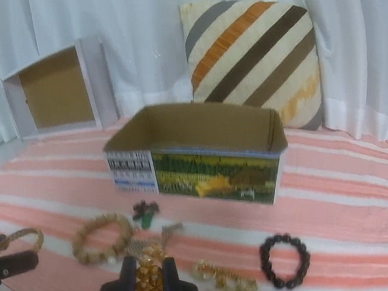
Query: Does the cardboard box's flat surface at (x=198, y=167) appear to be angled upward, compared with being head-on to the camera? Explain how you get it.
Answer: Normal (right, down, forward): (-0.20, 0.45, -0.87)
Result: no
